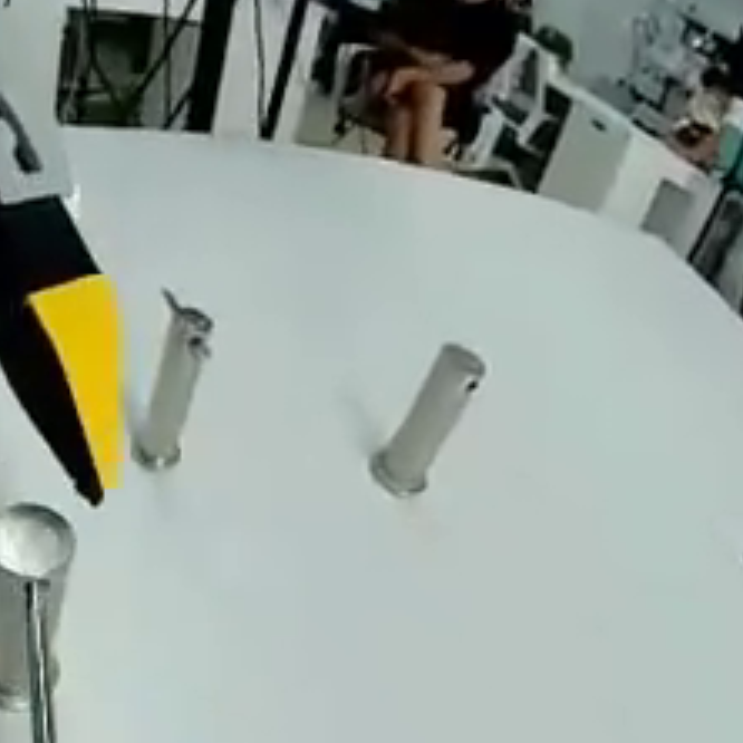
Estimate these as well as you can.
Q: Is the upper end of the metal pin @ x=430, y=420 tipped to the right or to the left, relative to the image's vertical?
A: to the right
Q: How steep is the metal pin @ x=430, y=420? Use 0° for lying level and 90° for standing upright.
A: 89°
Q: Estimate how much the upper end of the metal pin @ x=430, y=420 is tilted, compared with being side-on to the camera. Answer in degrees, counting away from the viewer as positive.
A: -30
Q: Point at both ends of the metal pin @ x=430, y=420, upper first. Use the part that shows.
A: x=469, y=350 and x=388, y=490
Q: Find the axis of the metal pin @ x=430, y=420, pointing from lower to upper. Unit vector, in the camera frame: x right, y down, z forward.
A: (0.40, -0.78, -0.48)
